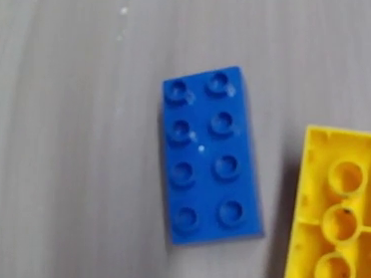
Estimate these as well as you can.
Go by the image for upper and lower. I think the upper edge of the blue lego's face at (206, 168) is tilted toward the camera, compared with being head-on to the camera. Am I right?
No
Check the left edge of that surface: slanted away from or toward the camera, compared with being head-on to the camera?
Away
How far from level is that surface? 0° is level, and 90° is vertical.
0°
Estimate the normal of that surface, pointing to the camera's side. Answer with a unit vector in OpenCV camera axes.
[-0.30, -0.30, -0.90]
